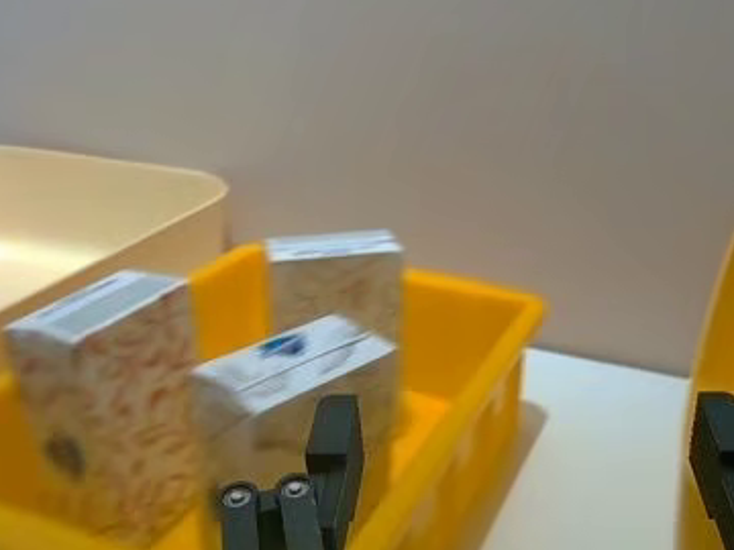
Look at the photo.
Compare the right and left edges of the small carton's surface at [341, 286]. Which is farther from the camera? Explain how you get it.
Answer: Normal (right, down, forward): x=0.22, y=0.34, z=-0.91
Result: right
